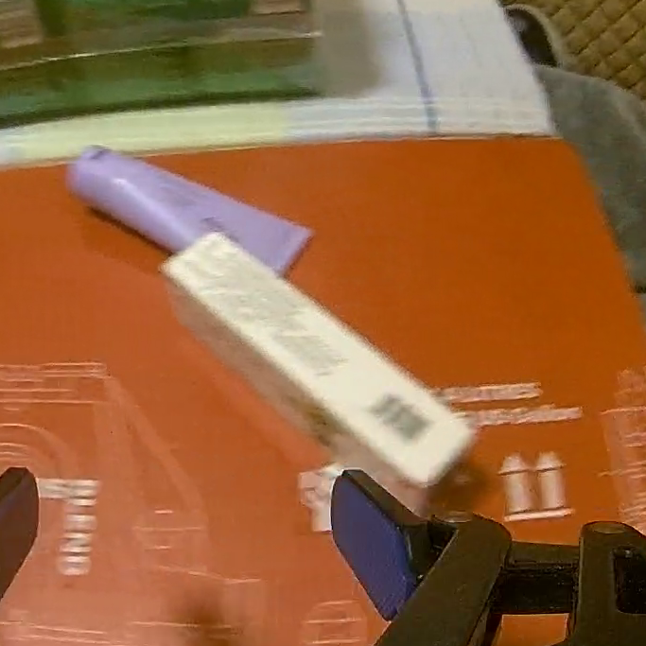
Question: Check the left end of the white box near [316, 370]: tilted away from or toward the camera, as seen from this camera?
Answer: Away from the camera.

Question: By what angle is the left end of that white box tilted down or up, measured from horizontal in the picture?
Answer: Up by 39 degrees.

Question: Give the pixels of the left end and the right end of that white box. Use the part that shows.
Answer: [173, 254] and [457, 486]

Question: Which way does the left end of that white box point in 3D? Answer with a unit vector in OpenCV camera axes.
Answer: (-0.72, -0.54, 0.44)

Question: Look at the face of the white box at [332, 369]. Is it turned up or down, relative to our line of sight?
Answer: Up.

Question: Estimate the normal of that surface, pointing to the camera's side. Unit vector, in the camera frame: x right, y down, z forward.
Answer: (-0.05, -0.56, -0.83)

